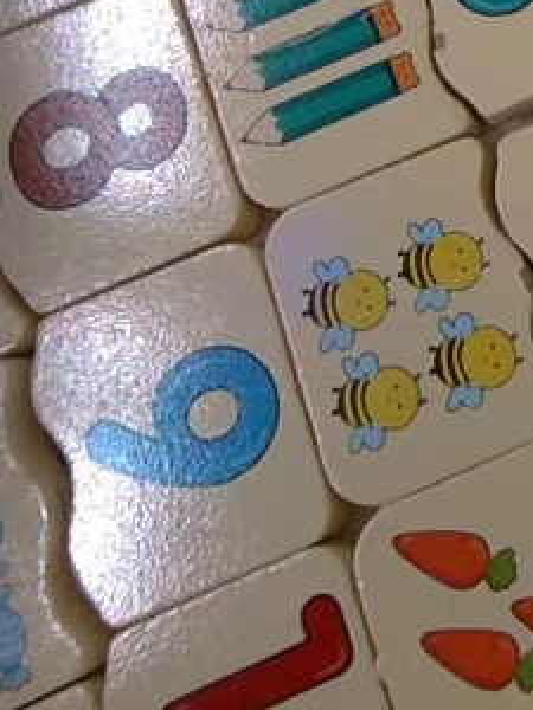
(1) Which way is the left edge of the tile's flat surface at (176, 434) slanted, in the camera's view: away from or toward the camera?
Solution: away
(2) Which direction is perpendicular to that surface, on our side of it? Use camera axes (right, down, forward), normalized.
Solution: (-0.45, -0.01, -0.89)
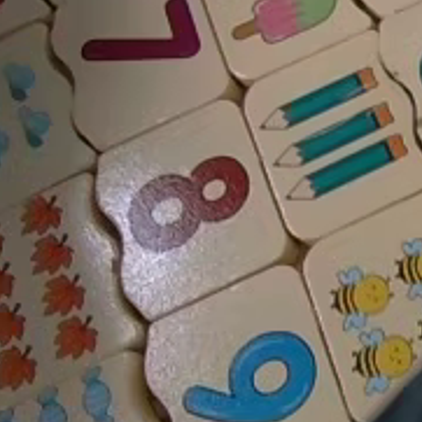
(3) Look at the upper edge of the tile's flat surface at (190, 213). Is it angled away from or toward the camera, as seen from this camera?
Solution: away
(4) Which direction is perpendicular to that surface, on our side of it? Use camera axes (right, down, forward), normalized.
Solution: (-0.48, -0.37, -0.80)
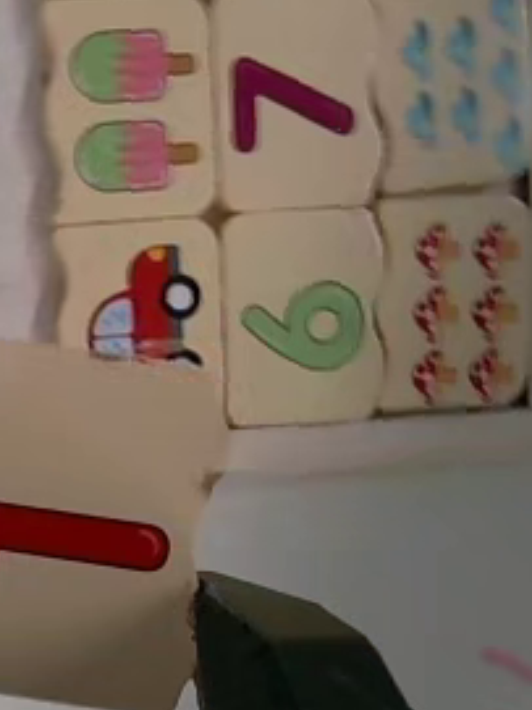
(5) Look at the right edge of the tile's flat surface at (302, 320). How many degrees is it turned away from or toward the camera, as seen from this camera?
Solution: away by 24 deg
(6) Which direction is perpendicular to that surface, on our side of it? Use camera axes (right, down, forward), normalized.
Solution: (0.37, 0.03, -0.93)
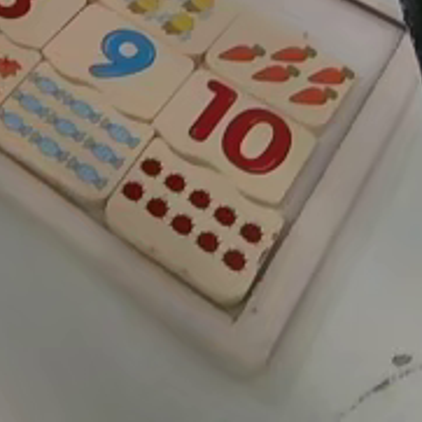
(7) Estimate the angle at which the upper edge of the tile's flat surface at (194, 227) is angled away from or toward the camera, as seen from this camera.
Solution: away by 31 deg
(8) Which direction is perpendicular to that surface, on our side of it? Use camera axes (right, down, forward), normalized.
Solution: (0.23, -0.51, -0.83)
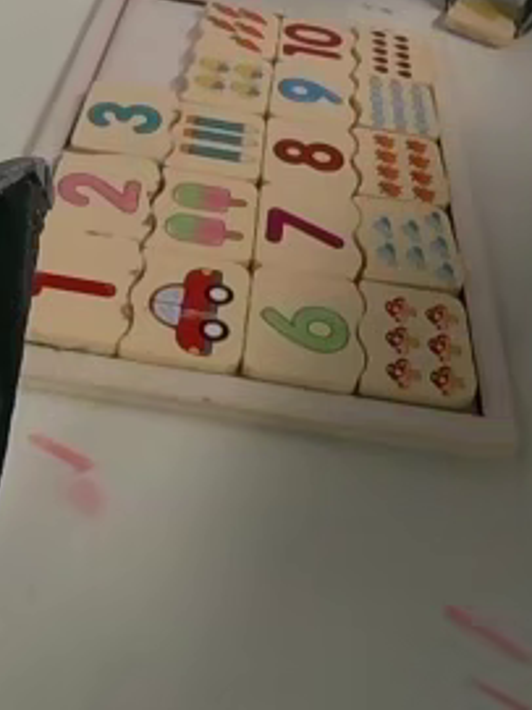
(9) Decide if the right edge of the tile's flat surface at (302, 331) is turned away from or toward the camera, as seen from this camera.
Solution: away
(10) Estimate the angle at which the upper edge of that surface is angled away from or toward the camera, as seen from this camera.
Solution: away by 45 deg
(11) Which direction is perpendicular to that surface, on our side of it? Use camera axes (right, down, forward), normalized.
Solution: (0.18, -0.68, -0.71)
